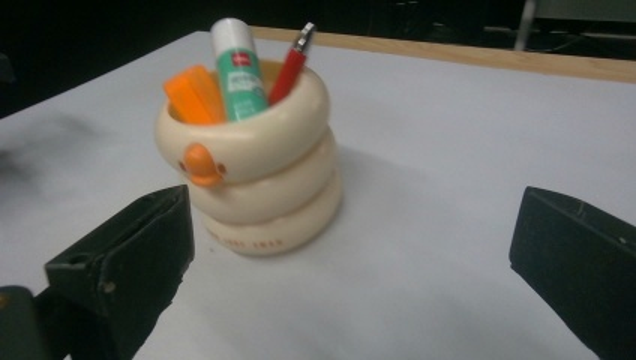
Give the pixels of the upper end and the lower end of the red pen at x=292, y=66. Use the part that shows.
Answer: x=312, y=24 and x=273, y=105
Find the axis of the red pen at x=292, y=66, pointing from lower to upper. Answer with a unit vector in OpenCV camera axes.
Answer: (0.48, -0.79, -0.37)
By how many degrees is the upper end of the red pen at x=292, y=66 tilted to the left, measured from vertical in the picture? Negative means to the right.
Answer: -26
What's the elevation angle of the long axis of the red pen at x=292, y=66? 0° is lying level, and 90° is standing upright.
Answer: 49°
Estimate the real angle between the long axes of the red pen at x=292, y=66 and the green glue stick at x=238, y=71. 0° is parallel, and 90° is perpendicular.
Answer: 63°
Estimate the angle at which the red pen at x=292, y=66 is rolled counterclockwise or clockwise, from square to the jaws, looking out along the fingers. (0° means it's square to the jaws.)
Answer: CW by 28°
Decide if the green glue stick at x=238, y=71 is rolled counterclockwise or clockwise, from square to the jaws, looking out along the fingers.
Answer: CCW
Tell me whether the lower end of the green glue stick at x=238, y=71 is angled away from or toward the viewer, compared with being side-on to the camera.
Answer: toward
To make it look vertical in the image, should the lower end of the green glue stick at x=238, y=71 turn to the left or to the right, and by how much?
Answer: turn it left by 10°
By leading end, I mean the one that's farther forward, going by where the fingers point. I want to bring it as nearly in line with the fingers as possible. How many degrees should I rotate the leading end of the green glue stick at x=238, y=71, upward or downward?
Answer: turn it down by 49°
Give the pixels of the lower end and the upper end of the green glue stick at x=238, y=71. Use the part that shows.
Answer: x=247, y=119 and x=228, y=18
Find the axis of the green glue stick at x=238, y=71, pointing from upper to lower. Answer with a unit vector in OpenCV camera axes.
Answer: (0.23, 0.90, -0.38)
